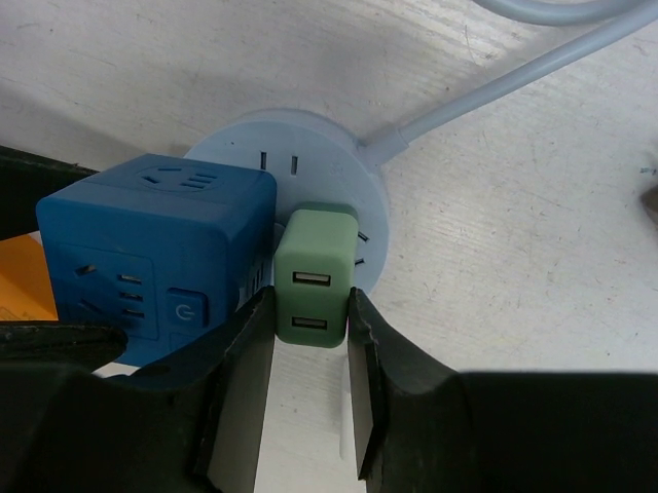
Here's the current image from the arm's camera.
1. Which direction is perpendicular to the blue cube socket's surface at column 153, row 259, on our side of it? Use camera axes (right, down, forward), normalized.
(-0.05, 0.35, -0.93)
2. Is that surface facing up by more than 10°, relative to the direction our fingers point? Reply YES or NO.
YES
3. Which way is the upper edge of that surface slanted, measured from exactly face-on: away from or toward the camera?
Toward.
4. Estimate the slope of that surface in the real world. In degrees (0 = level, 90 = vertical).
6°.
